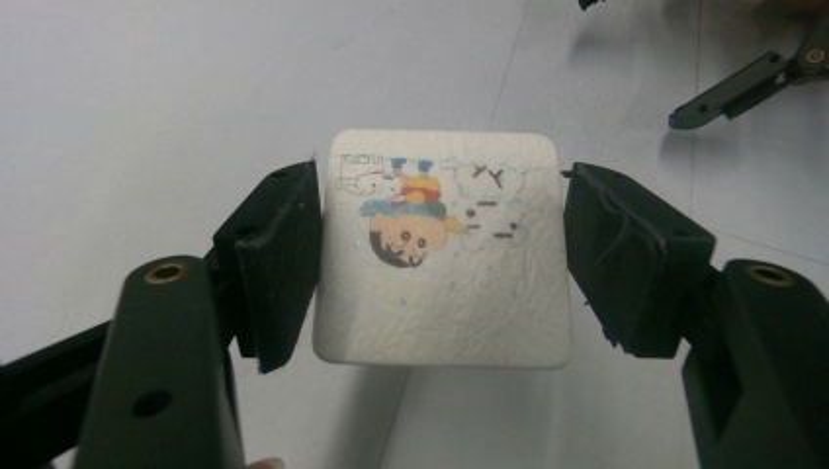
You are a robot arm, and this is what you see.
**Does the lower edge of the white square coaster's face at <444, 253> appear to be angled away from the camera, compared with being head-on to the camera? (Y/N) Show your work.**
Normal (right, down, forward): [0.02, -0.28, -0.96]
Result: N

